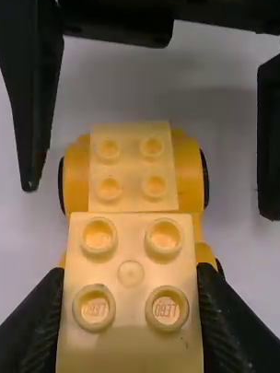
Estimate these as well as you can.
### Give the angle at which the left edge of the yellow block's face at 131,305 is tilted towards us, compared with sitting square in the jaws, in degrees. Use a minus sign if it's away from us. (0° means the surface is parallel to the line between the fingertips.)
-1

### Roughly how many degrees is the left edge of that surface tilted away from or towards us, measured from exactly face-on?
1 degree away

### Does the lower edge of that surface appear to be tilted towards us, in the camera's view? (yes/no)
Yes

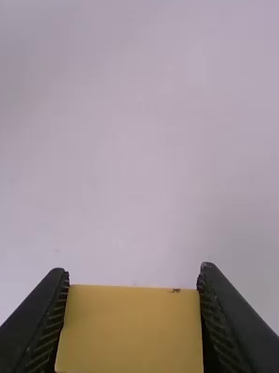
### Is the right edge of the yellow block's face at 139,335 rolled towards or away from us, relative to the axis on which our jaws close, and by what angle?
2 degrees towards

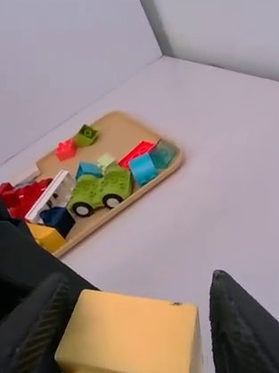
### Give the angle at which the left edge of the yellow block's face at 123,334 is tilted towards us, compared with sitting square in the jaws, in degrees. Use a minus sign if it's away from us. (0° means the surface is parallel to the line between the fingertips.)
-6

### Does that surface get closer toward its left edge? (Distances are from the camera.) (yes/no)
No

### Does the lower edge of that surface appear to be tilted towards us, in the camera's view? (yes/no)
Yes

